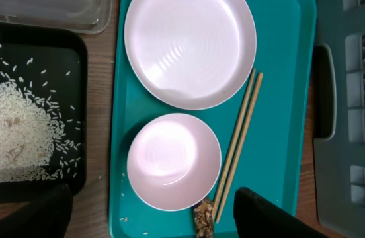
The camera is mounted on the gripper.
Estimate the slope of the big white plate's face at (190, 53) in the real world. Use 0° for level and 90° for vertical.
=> 0°
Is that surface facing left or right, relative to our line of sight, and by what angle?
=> 24° right
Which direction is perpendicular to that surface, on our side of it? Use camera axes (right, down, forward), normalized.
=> [0.36, 0.08, -0.93]
